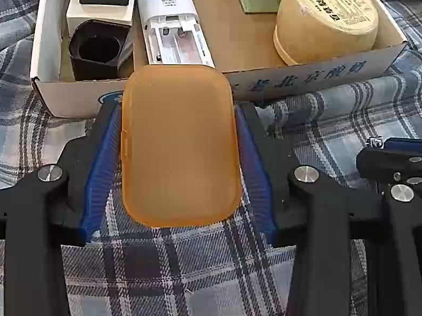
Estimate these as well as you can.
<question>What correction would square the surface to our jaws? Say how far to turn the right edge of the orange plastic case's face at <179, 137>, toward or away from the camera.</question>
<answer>turn it toward the camera by 4 degrees</answer>
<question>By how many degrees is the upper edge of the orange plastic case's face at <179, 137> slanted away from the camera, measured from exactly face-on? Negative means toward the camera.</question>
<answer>3</answer>
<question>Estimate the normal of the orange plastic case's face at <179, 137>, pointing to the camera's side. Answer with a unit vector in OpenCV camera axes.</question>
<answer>x=0.18, y=0.00, z=-0.98</answer>
